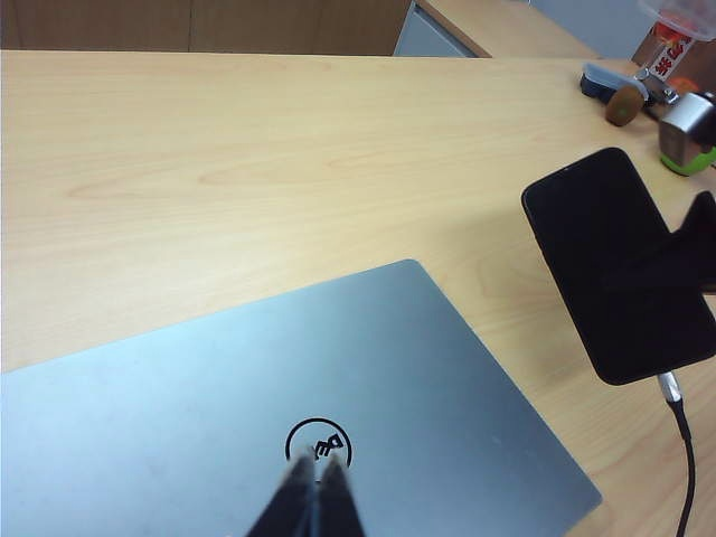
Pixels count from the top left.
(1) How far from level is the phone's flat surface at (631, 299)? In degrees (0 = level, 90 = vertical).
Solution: 57°.
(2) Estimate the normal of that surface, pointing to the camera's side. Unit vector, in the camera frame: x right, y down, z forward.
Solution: [-0.53, -0.17, -0.83]
